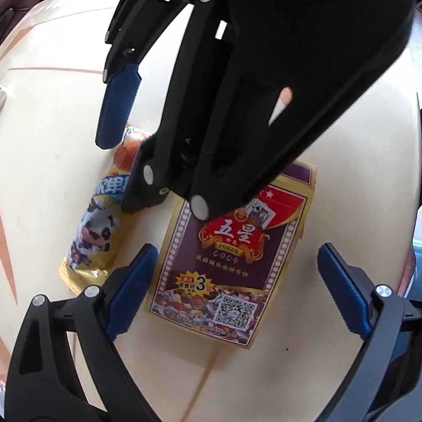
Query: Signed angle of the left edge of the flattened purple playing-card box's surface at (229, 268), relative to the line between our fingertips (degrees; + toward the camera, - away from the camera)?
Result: -1
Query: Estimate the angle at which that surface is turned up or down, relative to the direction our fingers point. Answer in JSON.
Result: {"direction": "up", "degrees": 19}
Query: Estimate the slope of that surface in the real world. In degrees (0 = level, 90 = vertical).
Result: 7 deg
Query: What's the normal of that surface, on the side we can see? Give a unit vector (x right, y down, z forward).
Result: x=-0.13, y=0.03, z=-0.99
